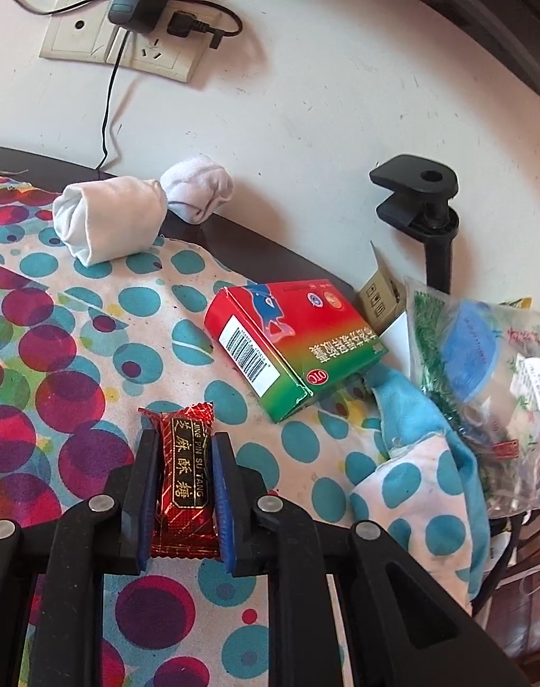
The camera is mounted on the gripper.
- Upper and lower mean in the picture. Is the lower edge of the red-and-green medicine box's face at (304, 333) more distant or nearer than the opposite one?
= nearer
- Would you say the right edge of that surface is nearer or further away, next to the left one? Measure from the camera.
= further away
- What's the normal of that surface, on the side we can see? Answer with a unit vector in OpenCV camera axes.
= x=0.48, y=-0.65, z=-0.59
